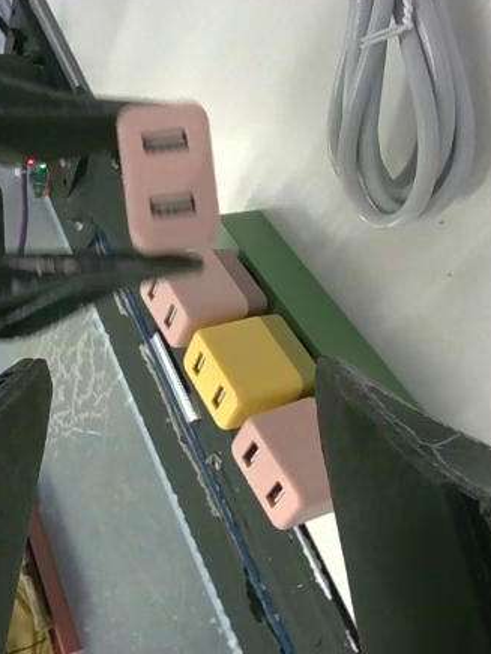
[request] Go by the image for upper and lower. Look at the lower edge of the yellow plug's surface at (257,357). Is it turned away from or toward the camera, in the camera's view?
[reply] Toward the camera
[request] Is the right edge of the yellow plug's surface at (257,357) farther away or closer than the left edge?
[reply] Farther away
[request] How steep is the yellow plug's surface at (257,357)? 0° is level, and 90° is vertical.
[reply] 86°
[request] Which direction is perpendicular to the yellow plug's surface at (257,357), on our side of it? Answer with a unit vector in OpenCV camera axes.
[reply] x=0.32, y=-0.64, z=-0.70
